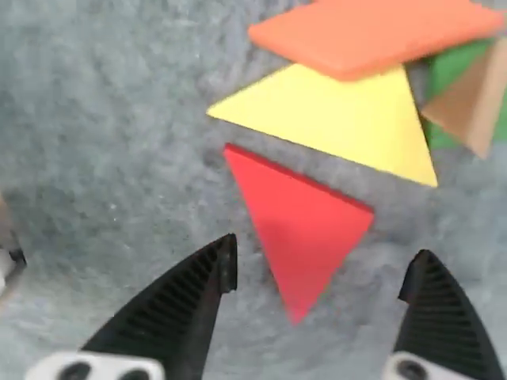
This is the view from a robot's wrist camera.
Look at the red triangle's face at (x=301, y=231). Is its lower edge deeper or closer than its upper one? Deeper.
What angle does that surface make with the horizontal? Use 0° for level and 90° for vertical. 2°.
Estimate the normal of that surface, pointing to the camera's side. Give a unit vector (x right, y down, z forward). x=0.03, y=0.45, z=-0.89
